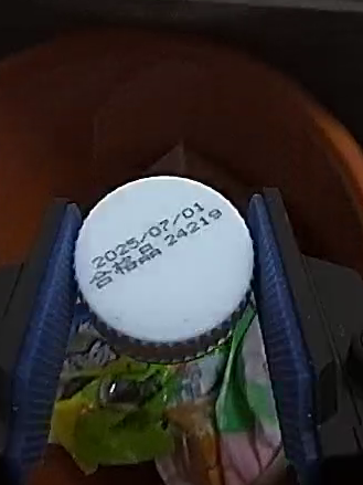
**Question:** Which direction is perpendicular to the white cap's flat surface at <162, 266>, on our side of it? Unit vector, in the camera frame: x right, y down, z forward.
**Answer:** x=0.05, y=-0.36, z=-0.93

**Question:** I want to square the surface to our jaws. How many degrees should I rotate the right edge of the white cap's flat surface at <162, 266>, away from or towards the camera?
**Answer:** Turn it 2 degrees towards the camera

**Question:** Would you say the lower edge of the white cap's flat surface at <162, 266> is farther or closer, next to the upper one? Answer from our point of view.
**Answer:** Closer

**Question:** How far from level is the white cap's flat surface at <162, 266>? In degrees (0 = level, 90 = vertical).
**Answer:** 18 degrees

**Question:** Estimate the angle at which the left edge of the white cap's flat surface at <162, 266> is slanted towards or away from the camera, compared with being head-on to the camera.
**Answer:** 2 degrees towards the camera

